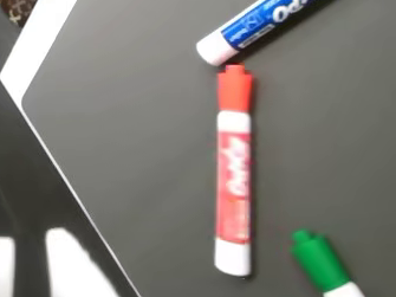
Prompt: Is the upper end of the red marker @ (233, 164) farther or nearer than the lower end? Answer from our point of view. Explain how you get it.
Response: Ends: upper (233, 64); lower (233, 275)
Axis, lower to upper (right, down, forward): x=0.06, y=-0.99, z=-0.12
Result: Nearer

